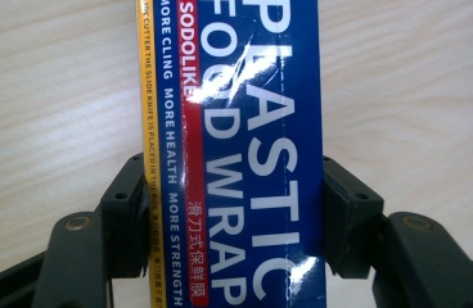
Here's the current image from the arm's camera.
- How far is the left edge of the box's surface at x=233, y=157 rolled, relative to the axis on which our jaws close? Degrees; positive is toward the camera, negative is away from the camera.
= 3
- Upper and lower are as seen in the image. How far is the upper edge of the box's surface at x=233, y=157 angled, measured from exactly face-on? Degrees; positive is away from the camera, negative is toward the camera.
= -1
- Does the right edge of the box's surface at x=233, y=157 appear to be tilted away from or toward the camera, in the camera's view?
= away
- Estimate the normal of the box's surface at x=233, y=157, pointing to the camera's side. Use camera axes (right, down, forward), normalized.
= (0.18, 0.01, -0.98)
